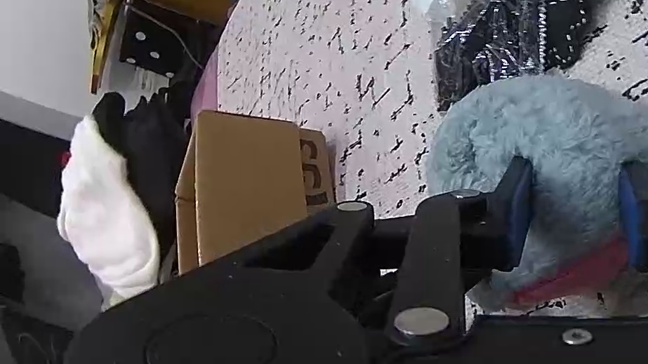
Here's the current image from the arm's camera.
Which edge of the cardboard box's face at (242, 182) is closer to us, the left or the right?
the left edge
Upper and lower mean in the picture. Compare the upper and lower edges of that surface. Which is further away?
the upper edge
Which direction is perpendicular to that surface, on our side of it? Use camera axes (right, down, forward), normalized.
(0.28, -0.43, -0.86)
